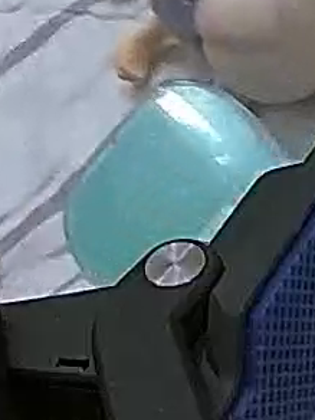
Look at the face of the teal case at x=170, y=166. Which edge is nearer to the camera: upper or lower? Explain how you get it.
Normal (right, down, forward): x=-0.63, y=-0.29, z=-0.72
Result: Lower.
